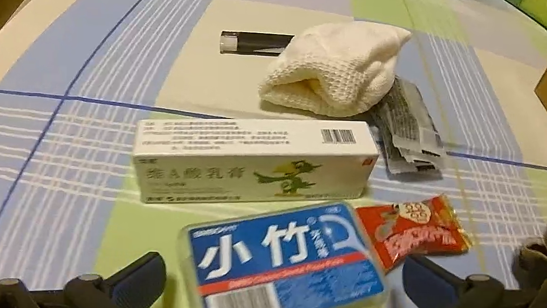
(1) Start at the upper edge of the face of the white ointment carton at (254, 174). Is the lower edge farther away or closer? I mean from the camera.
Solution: farther away
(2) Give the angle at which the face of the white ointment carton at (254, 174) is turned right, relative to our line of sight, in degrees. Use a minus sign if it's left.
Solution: 9
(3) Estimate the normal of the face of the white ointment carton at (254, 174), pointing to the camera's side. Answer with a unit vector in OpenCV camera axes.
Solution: (0.14, 0.69, -0.71)
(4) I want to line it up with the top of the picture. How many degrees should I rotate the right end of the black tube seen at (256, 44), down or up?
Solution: turn it 2° up
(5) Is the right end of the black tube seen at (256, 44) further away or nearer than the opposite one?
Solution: further away
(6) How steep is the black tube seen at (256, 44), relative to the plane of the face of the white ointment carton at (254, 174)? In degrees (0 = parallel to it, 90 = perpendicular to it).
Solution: 1°
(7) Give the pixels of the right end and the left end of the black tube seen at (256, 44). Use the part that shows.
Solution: (293, 45) and (219, 43)
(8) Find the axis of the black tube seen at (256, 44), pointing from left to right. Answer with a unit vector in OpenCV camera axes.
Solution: (0.98, -0.02, 0.20)
